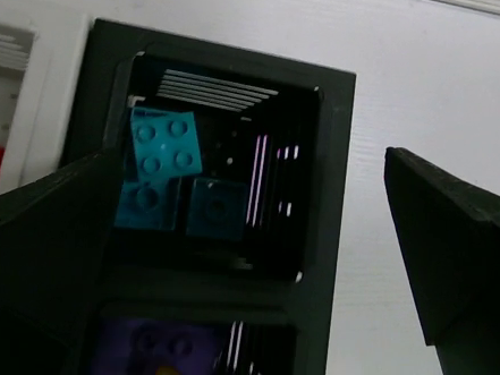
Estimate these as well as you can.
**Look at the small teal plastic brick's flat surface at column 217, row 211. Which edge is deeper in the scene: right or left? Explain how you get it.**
Normal (right, down, forward): (0.24, -0.05, -0.97)
Result: right

